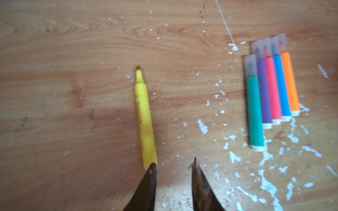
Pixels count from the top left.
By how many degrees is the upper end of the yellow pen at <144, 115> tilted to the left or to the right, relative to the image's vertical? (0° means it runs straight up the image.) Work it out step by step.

Ends: upper <137, 66>; lower <151, 167>
Result: To the left by 8°

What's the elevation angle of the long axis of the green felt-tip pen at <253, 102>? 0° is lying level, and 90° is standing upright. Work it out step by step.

Ends: upper <250, 55>; lower <257, 151>
Axis, lower to upper (right, down, forward): (0.11, -0.97, 0.23)
Up: (0.11, -0.22, -0.97)
Result: 0°

